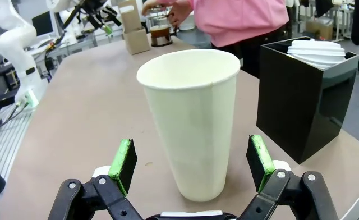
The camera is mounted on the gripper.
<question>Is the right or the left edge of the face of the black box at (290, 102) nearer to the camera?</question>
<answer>Right.</answer>
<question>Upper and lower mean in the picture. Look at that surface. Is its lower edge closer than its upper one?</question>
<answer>No.</answer>
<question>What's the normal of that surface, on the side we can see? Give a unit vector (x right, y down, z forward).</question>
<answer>(-0.93, 0.29, -0.21)</answer>
